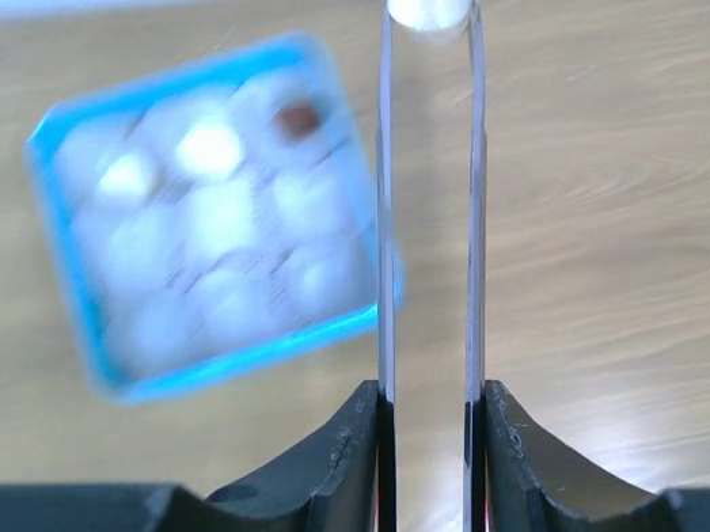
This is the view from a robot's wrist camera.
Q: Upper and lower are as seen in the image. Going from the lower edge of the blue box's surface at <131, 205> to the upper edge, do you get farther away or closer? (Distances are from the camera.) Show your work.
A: Normal (right, down, forward): x=-0.03, y=-0.12, z=-0.99
Result: Farther away
